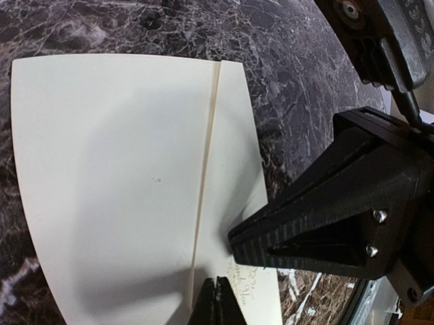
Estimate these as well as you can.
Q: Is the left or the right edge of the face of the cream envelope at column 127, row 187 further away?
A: right
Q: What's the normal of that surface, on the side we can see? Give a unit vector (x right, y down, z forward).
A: (0.60, -0.10, -0.79)
